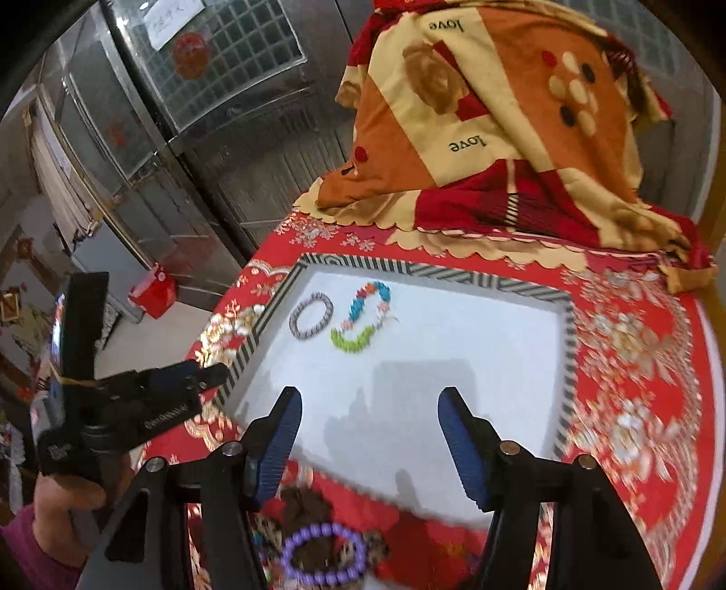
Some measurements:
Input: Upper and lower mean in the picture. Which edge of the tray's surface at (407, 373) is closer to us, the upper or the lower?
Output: the lower edge
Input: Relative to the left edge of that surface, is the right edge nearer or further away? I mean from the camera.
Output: nearer
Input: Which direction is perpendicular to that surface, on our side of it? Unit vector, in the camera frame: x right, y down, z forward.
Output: [-0.27, -0.61, -0.74]
